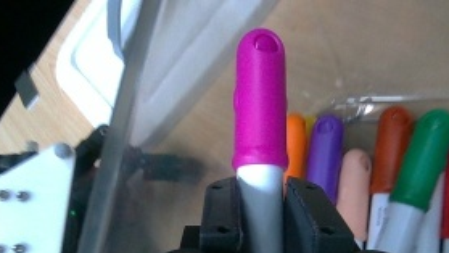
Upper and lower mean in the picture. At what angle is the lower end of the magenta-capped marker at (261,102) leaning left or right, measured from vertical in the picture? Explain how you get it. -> Ends: lower (261,169); upper (261,28)
Result: 0°
